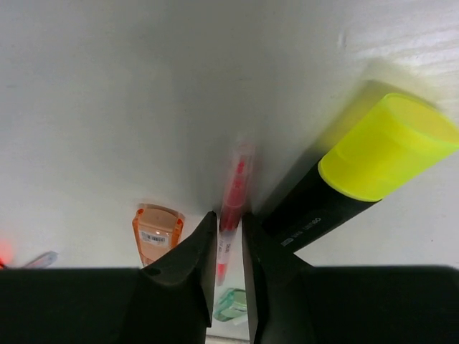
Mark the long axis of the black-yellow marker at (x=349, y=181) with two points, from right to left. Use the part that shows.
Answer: (x=438, y=110) and (x=274, y=241)
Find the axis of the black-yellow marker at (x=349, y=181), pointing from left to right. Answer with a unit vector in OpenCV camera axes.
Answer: x=0.36, y=-0.56, z=-0.74
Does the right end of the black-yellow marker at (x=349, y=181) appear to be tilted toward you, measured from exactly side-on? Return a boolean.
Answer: true
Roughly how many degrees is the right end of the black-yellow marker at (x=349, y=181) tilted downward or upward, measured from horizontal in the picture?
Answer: 39° up
